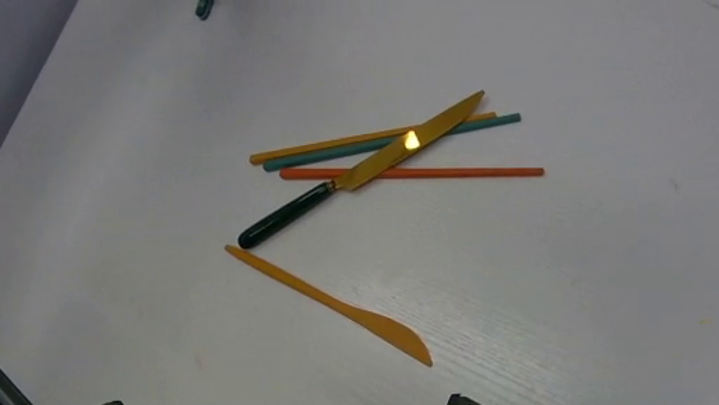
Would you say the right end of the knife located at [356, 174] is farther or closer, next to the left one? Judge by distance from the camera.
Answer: closer
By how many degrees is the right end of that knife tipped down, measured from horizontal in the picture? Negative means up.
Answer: -30
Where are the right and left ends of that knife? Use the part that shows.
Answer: [487, 99] and [238, 243]
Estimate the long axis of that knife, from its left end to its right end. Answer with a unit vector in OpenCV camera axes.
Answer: [0.87, -0.47, -0.18]
